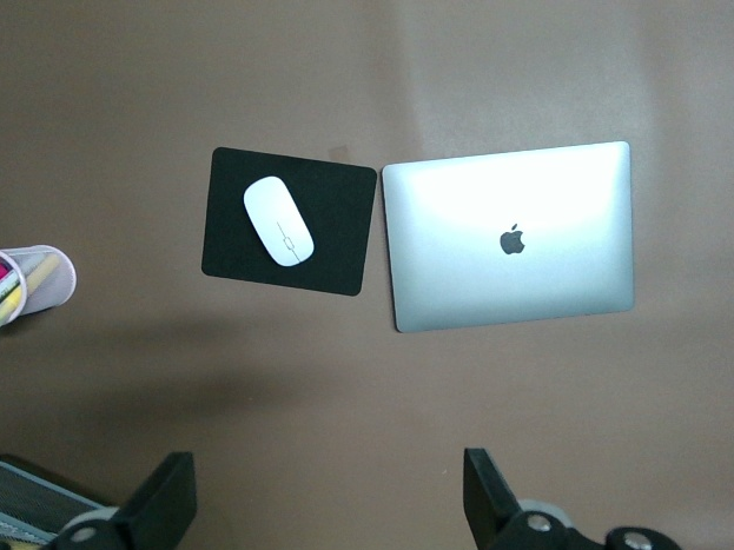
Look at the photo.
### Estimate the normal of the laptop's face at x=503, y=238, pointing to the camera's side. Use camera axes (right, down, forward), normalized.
[0.00, 0.10, -1.00]

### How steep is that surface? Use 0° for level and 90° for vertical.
1 deg.

